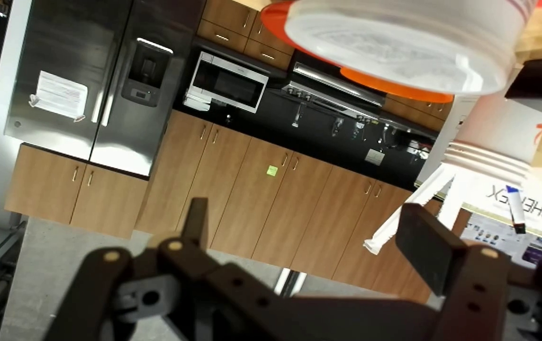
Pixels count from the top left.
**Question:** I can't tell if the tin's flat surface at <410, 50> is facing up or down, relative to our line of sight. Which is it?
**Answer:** down

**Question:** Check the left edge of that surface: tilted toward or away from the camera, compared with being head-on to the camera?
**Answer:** away from the camera

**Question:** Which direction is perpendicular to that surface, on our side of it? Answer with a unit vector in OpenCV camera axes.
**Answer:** [-0.38, 0.91, 0.15]

